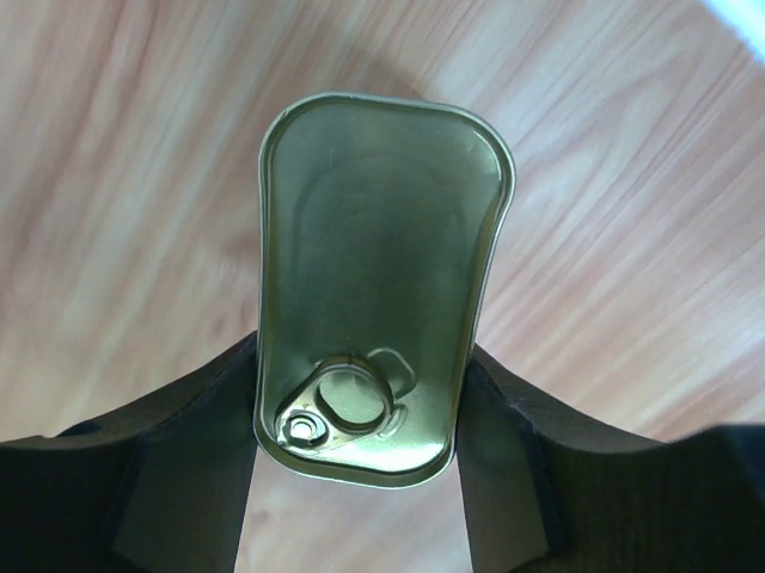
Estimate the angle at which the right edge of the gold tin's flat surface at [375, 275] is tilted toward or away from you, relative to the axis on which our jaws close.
2 degrees toward

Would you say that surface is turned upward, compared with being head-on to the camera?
no

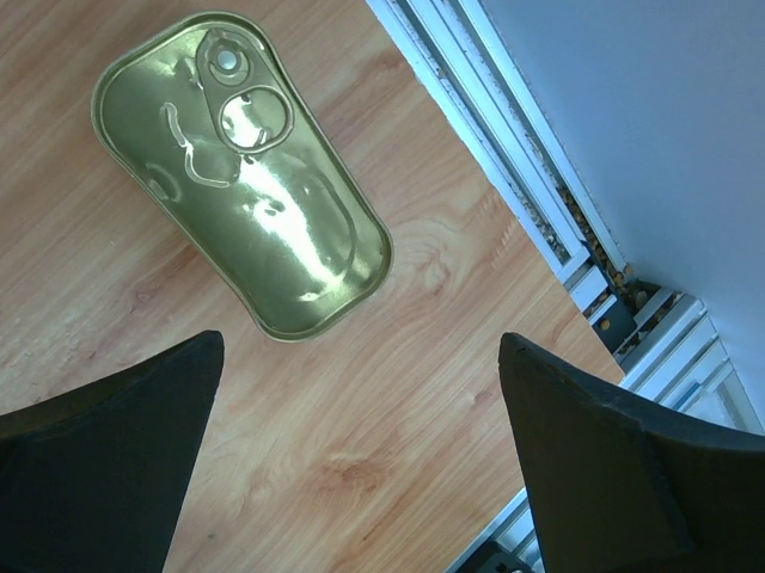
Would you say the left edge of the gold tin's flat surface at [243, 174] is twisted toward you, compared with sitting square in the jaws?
yes

